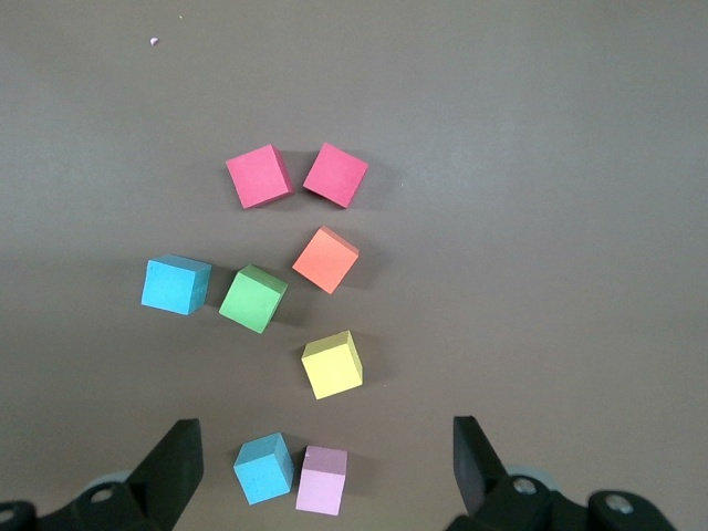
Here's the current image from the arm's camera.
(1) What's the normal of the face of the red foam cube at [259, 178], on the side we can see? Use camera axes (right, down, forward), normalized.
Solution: [-0.03, 0.15, -0.99]
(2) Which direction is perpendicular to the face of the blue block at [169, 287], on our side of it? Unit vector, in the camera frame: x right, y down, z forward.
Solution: [-0.01, 0.16, -0.99]
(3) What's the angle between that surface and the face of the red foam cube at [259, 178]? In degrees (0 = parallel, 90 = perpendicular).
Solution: 2°
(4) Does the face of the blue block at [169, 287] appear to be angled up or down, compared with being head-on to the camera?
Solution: down
